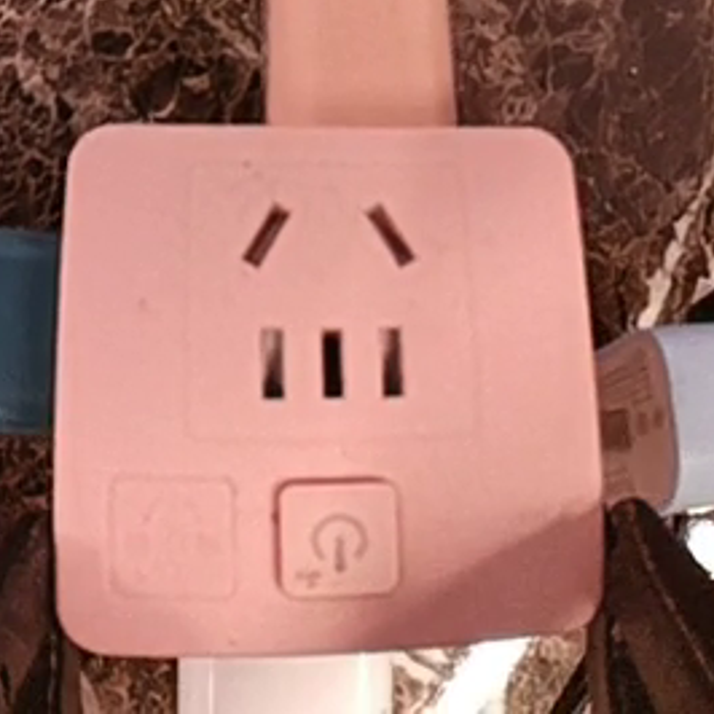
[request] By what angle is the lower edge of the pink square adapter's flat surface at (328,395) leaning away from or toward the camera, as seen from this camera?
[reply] 6° toward
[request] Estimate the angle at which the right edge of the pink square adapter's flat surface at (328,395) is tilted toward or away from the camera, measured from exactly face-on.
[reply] 5° away
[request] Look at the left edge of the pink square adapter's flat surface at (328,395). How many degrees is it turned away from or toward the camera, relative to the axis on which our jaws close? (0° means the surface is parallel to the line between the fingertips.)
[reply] 6° toward
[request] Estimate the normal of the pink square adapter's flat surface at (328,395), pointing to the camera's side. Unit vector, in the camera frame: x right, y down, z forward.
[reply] [0.12, -0.14, -0.98]
